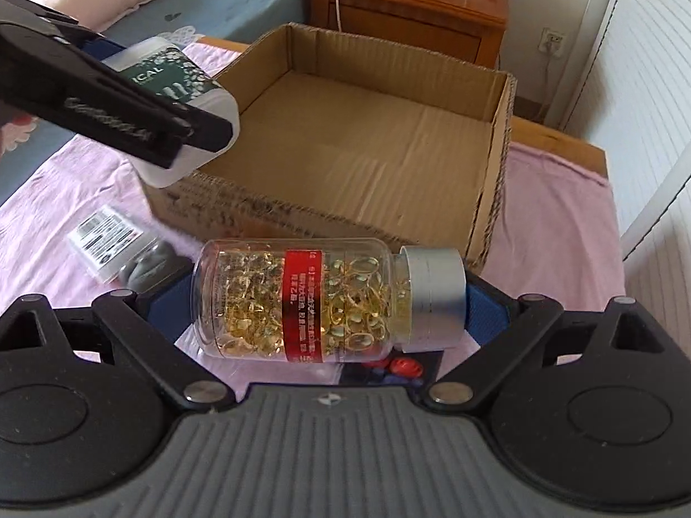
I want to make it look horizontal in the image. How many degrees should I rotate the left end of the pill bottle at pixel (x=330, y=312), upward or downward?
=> Turn it up by 1 degree.
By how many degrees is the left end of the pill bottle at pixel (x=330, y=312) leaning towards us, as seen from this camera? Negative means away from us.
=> 3
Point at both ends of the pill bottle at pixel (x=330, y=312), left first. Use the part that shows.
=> (x=192, y=310) and (x=467, y=304)
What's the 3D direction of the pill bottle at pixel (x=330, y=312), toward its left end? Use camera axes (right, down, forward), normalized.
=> [-1.00, 0.02, -0.08]
